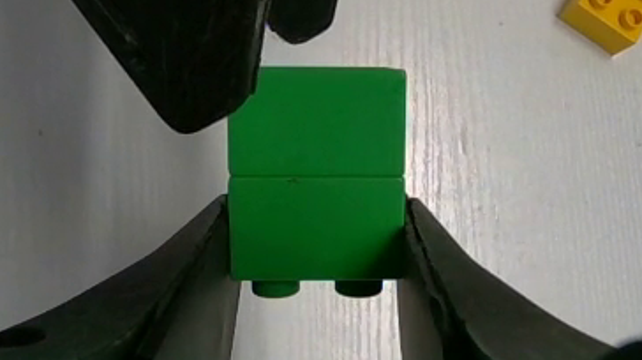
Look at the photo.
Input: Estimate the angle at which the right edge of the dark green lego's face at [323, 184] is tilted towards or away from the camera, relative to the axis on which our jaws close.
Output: 2° away.
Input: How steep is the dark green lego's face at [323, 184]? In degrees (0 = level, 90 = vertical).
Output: 16°.
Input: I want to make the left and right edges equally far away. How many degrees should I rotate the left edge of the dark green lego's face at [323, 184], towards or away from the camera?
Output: 0°.
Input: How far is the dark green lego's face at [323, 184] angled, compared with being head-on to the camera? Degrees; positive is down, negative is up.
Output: 9
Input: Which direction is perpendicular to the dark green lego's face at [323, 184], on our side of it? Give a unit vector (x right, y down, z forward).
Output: [-0.01, 0.15, -0.99]
